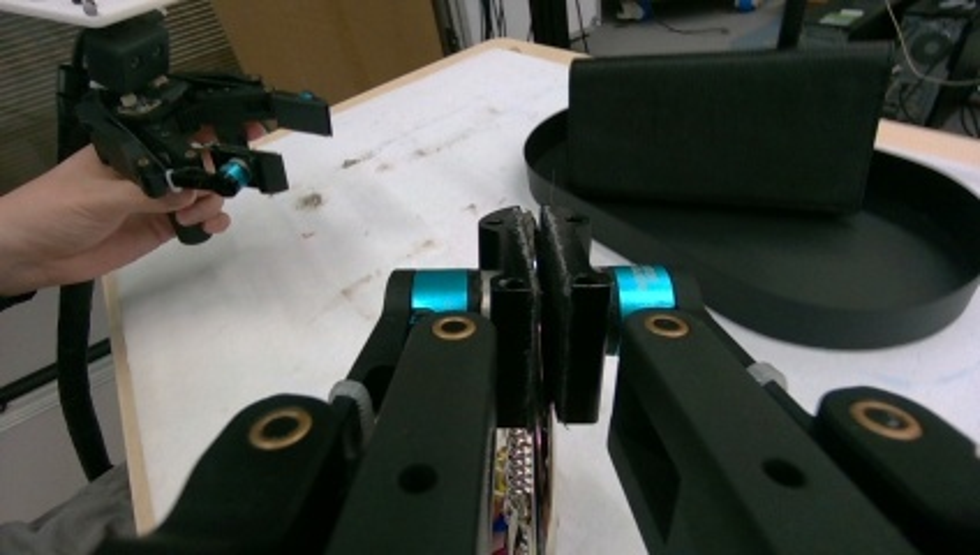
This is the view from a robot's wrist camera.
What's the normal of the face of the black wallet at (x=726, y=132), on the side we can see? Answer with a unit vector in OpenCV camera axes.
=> [-0.44, 0.26, -0.86]
